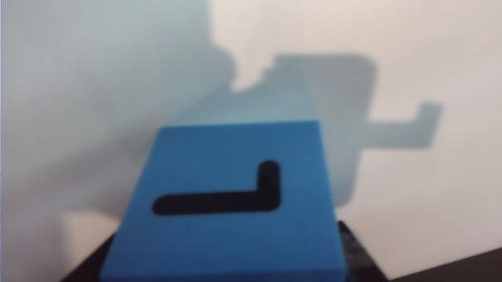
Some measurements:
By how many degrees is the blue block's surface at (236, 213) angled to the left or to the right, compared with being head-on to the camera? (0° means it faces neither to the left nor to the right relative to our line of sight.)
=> left by 6 degrees
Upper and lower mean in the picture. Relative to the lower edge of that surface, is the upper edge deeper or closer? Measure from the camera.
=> deeper
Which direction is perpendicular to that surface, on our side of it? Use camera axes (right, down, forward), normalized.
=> [-0.05, -0.80, -0.59]
